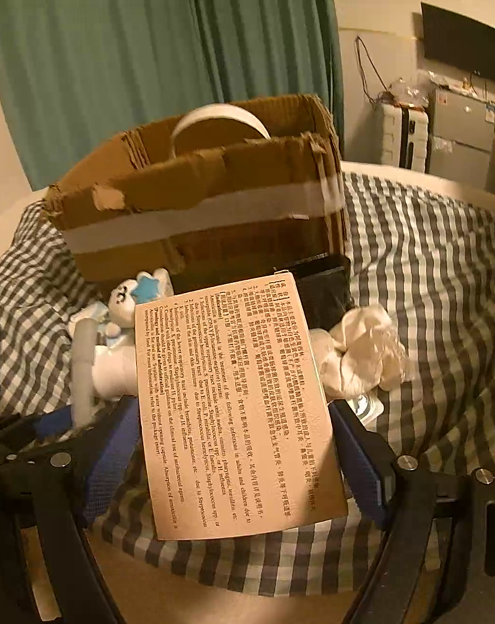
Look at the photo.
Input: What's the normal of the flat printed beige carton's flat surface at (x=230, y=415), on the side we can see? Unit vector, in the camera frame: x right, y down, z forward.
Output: (-0.09, -0.42, -0.90)
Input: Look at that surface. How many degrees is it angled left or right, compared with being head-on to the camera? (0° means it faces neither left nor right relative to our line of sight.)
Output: 8° left
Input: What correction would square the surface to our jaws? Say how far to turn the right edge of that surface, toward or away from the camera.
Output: Turn it 7° away from the camera
